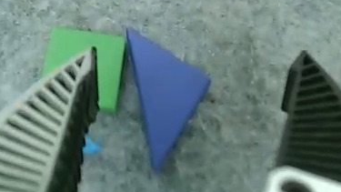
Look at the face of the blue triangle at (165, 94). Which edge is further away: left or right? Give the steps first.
Normal (right, down, forward): x=0.17, y=-0.27, z=-0.95
Result: Right

